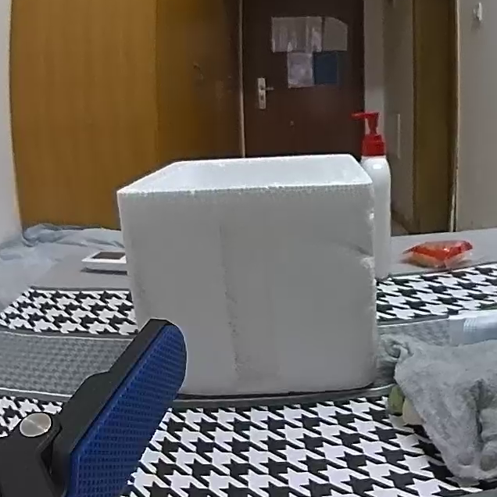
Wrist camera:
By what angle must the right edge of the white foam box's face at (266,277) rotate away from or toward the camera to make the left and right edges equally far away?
Turn it 3 degrees away from the camera.
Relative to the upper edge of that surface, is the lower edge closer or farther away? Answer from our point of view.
Farther away.
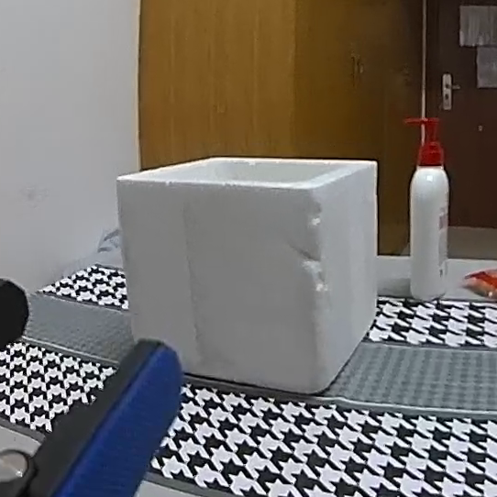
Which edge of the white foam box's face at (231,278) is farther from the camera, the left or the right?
Left.
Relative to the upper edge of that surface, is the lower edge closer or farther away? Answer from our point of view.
Farther away.
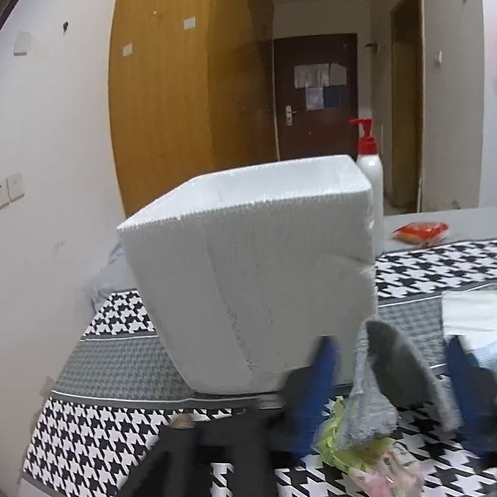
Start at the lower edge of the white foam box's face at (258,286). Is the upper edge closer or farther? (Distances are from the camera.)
Closer.
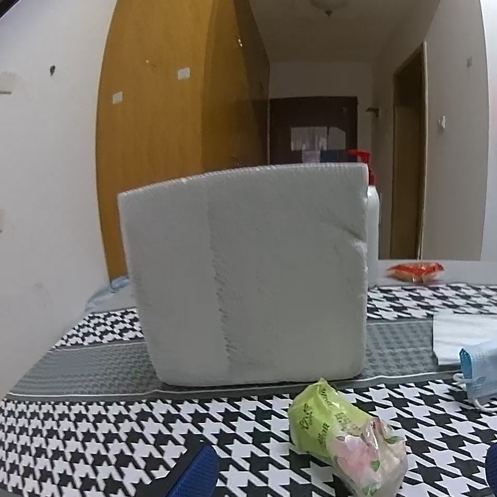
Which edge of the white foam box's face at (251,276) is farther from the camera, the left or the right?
Left.
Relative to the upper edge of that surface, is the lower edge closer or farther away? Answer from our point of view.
Farther away.
